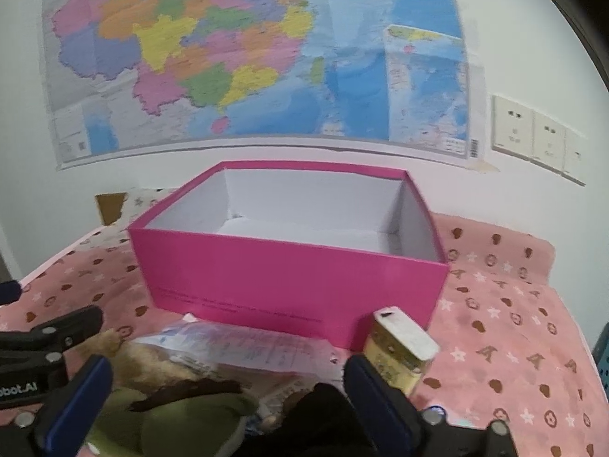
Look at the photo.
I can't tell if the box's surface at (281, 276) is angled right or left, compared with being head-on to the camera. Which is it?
left
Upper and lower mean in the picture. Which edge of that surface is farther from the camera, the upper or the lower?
the lower edge
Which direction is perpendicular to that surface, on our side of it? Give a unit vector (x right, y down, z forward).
x=-0.19, y=0.44, z=-0.88
